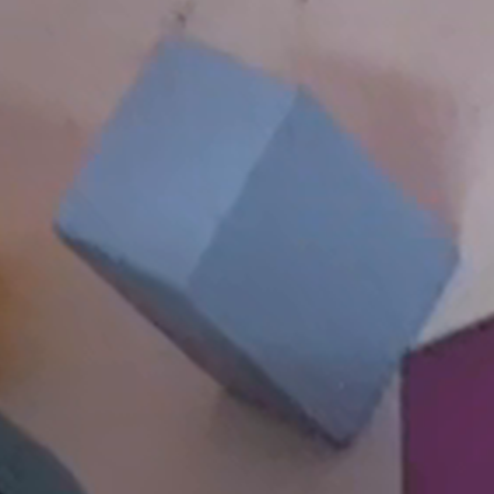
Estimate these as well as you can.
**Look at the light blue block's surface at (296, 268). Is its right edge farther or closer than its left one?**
Farther

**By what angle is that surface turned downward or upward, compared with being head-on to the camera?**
12° down

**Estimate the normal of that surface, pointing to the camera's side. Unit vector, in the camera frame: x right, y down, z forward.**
[0.50, 0.18, -0.85]

